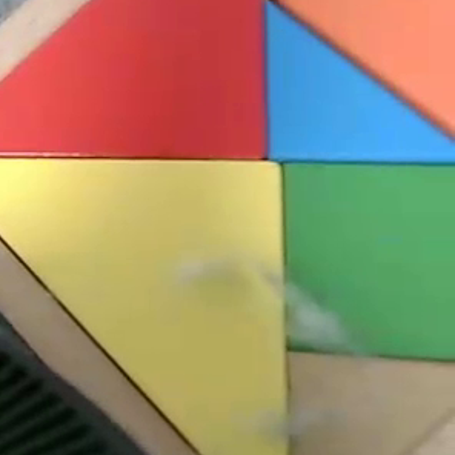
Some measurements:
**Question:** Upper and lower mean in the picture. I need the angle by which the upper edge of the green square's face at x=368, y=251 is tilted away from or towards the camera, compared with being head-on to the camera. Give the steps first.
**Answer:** Normal (right, down, forward): (0.15, -0.15, -0.98)
Result: away by 7°

